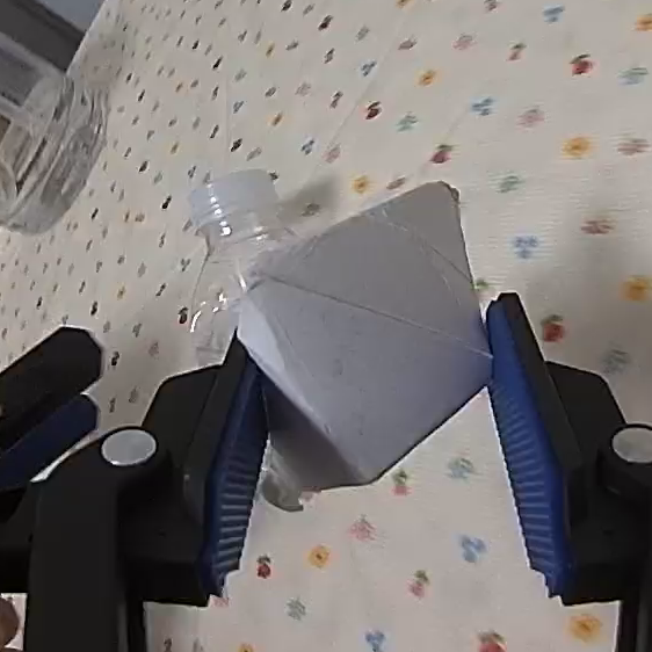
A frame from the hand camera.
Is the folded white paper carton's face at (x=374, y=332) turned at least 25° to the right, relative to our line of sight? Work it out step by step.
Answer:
Normal (right, down, forward): [0.18, -0.23, -0.96]
Result: No.
